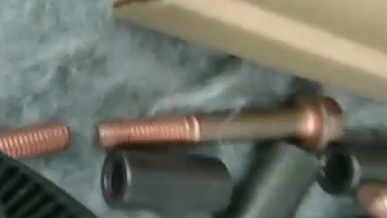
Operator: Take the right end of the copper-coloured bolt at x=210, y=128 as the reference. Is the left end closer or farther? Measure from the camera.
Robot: closer
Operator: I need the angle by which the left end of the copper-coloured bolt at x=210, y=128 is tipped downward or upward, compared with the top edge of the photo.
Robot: downward by 4 deg
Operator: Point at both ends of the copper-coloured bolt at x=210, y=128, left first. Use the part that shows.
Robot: x=97, y=135 and x=342, y=119
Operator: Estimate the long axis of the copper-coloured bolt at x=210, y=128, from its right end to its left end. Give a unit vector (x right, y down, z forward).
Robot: x=-0.93, y=0.07, z=-0.37
